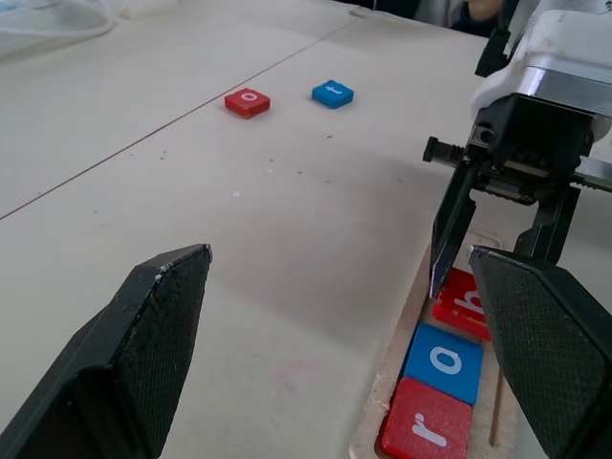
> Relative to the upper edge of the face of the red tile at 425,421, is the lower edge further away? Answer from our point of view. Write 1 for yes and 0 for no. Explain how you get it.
Normal (right, down, forward): [0.07, -0.70, -0.71]
Result: 0
